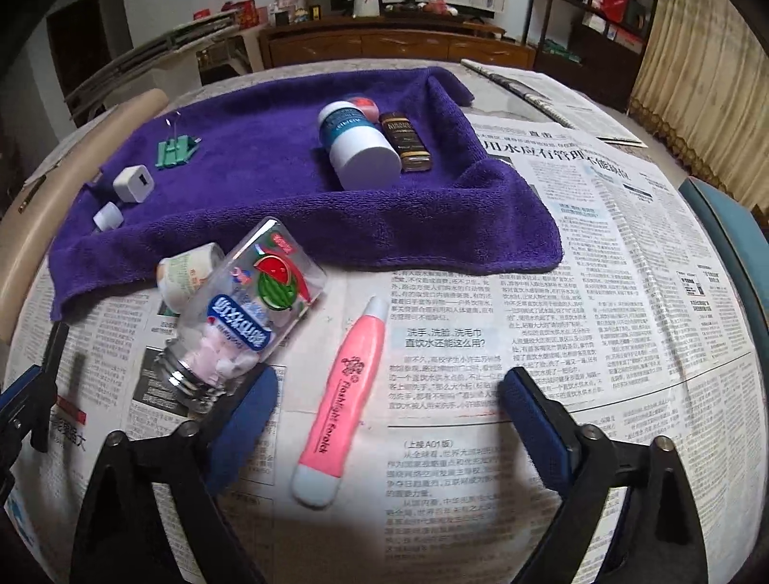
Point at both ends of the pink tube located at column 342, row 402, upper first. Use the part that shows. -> column 377, row 297 and column 309, row 505
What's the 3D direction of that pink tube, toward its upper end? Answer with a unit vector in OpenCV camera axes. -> [0.27, -0.82, 0.50]
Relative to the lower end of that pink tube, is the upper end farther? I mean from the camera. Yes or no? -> yes
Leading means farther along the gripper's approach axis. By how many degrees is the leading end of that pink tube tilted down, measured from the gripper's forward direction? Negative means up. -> -43
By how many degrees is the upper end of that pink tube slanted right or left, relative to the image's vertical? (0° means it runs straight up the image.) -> 18 deg right
